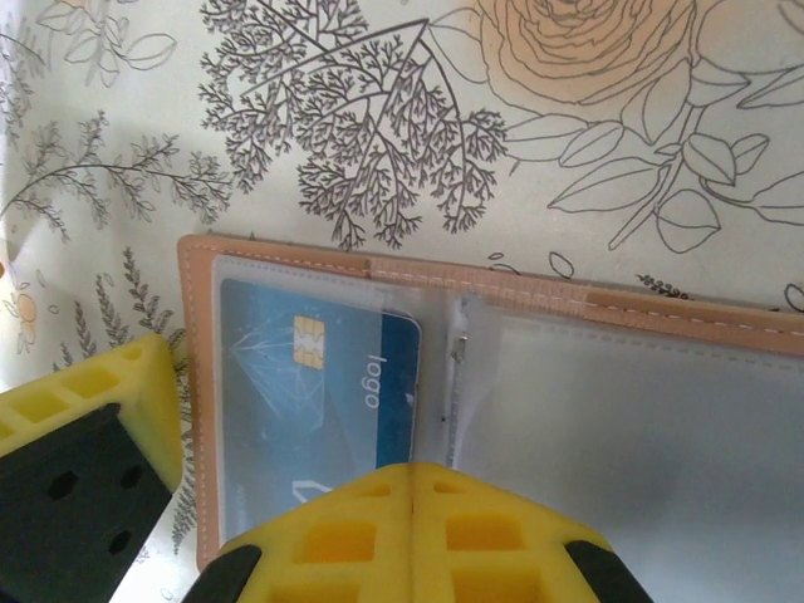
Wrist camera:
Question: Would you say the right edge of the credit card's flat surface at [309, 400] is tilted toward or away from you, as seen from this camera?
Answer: Toward.

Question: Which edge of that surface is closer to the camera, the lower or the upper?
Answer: Upper.

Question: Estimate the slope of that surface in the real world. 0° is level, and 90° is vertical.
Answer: 2 degrees.

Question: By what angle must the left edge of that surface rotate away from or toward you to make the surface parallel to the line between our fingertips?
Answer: Turn it toward me by 30 degrees.

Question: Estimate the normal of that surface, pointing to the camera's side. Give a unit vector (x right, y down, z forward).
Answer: [-0.50, 0.19, -0.84]

